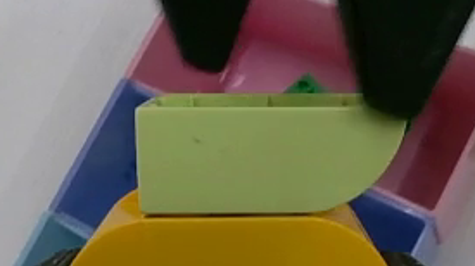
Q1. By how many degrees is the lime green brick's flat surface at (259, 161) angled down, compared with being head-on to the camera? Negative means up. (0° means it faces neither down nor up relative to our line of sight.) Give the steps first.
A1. Normal (right, down, forward): [-0.01, 0.18, -0.98]
Result: 13

